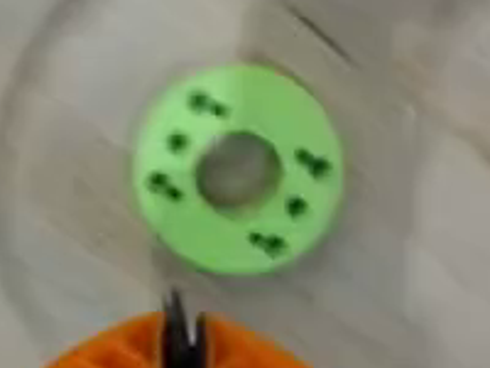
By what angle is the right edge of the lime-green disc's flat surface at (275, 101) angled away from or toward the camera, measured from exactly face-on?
away from the camera by 6°
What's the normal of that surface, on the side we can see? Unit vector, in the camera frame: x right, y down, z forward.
x=0.07, y=0.19, z=-0.98
